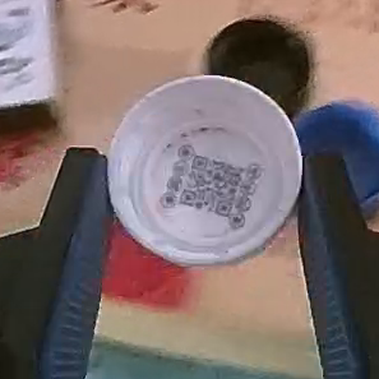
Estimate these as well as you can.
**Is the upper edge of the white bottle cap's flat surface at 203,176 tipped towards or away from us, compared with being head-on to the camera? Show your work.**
Normal (right, down, forward): (-0.13, -0.32, -0.94)
Result: away from us

